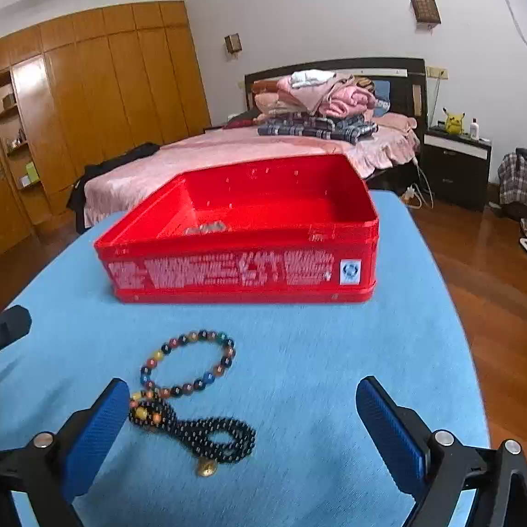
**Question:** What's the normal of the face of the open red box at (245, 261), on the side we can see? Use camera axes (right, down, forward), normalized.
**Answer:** [-0.15, 0.54, -0.83]

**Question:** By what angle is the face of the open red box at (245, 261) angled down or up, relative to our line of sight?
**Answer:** down by 33 deg

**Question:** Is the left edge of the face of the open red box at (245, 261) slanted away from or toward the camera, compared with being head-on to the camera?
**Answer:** away from the camera

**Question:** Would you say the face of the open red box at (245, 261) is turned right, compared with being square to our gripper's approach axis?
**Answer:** no

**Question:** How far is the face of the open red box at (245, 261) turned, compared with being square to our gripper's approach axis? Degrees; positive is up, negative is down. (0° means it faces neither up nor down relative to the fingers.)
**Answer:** -26

